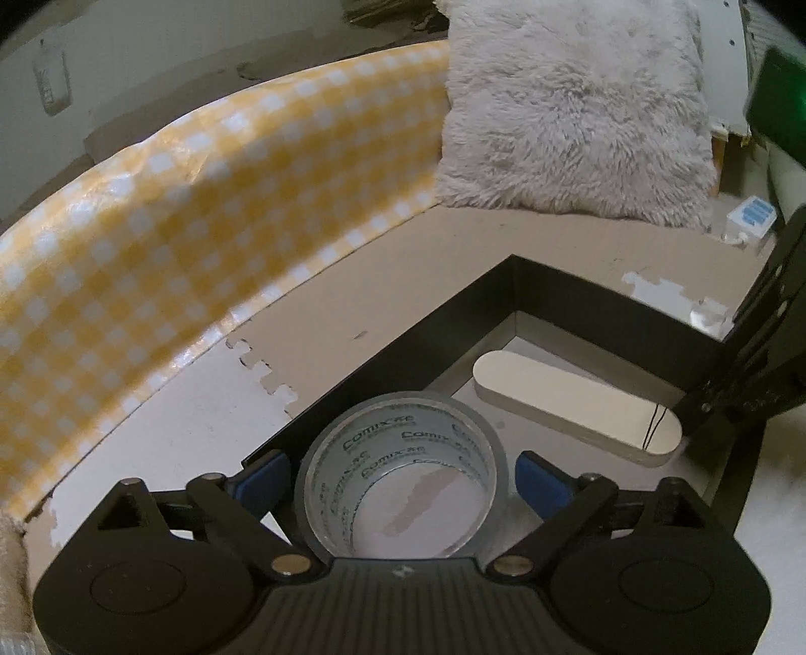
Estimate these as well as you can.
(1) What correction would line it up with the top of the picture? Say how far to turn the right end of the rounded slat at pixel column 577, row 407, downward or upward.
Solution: turn it 21 deg up
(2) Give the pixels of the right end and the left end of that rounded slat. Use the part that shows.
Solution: column 680, row 448 and column 473, row 367
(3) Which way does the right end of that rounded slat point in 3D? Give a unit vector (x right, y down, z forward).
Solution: x=0.76, y=0.26, z=-0.59
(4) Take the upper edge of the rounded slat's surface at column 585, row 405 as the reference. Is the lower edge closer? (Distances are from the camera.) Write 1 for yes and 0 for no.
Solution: 1
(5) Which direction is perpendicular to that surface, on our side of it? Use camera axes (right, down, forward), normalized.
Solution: x=-0.23, y=-0.74, z=-0.63
